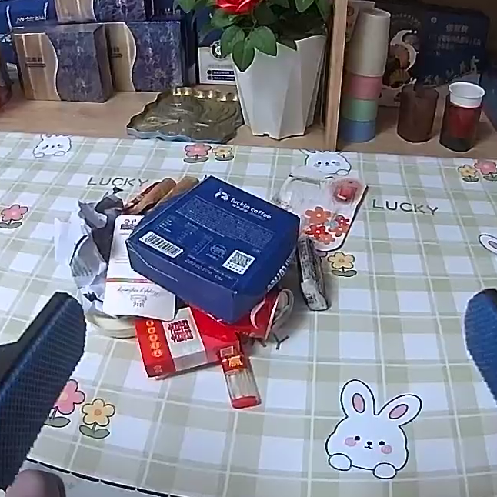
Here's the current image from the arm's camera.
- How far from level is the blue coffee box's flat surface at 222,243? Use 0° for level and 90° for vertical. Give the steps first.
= Normal (right, down, forward): [0.20, -0.74, -0.64]
Up: [-0.01, -0.74, -0.67]
Result: 12 deg
